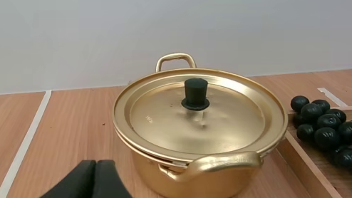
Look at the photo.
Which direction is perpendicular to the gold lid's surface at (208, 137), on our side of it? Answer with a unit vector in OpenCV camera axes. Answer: (0.01, -0.85, -0.52)
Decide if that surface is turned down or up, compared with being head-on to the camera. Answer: up
